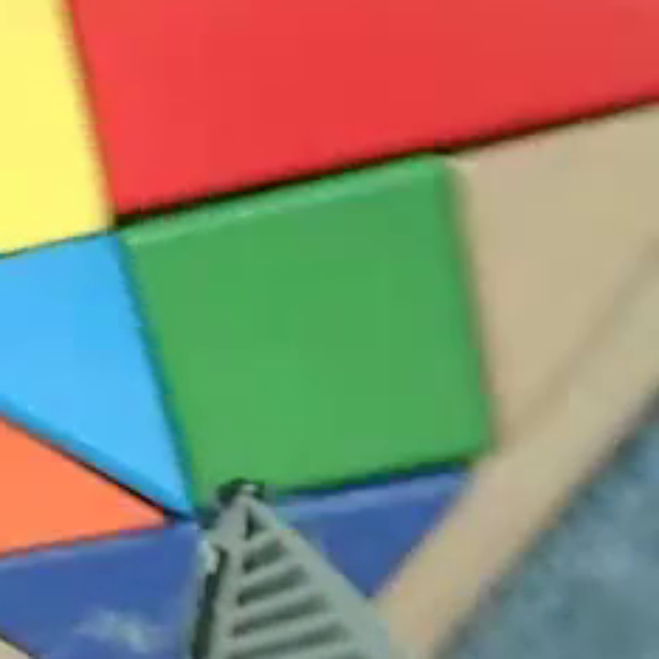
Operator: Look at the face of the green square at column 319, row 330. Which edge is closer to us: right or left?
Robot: the left edge
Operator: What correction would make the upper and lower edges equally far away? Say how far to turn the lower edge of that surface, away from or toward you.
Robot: turn it 16° toward me
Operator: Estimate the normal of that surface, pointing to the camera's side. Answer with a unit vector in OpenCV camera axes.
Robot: (0.27, 0.27, -0.92)
